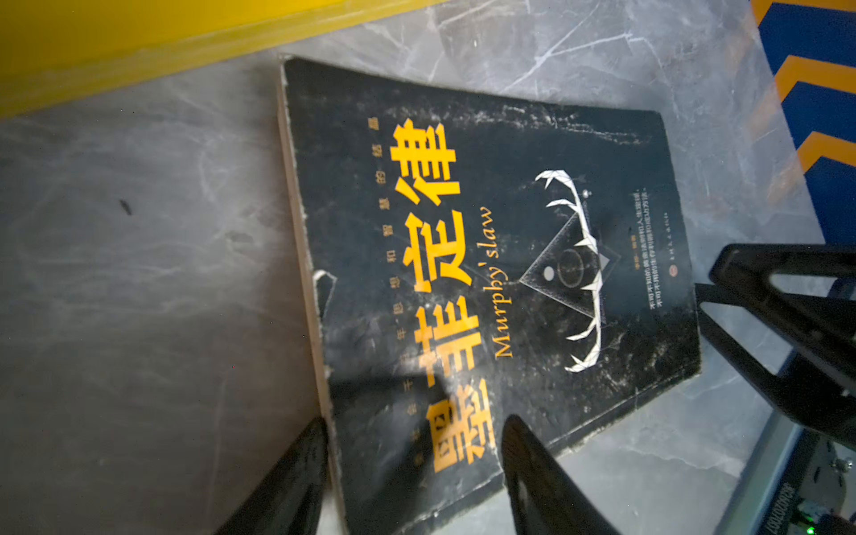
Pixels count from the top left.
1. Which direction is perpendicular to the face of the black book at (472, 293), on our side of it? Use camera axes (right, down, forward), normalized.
(0.47, -0.06, -0.88)
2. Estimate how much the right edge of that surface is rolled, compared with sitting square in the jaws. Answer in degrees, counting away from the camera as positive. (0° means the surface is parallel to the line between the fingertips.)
25
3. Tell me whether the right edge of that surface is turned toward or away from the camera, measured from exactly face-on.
away
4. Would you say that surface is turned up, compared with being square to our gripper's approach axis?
yes
